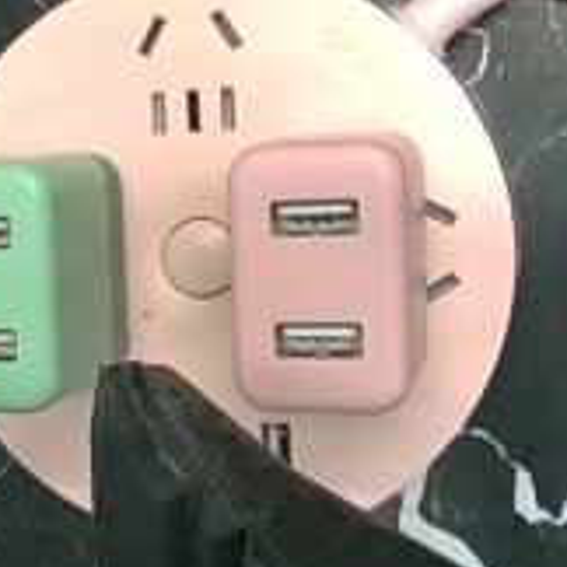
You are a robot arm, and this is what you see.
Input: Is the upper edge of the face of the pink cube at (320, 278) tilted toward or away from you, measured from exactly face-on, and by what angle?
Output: toward by 7°
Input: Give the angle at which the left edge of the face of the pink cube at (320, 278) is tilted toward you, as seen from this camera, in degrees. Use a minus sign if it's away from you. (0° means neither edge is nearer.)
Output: -7
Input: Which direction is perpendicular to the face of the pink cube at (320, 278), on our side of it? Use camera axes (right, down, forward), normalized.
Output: (-0.14, 0.12, -0.98)
